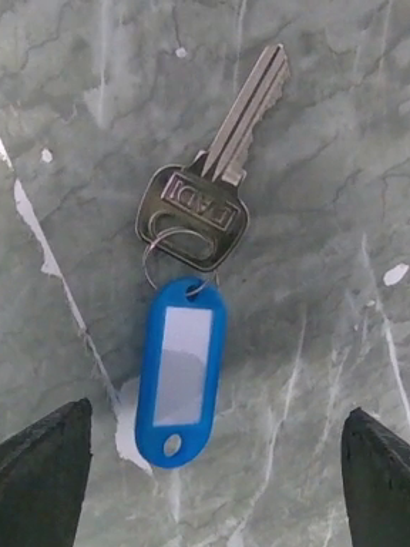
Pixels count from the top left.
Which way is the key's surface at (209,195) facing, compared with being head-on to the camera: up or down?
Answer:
down
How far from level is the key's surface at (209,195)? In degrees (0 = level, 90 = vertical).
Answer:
3°
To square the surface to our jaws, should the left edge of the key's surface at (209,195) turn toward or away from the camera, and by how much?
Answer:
turn it 19° away from the camera
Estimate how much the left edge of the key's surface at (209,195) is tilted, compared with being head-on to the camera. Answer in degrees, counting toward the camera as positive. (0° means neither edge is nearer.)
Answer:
17
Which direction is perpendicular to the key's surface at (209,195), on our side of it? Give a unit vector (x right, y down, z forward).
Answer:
x=0.28, y=0.30, z=-0.91
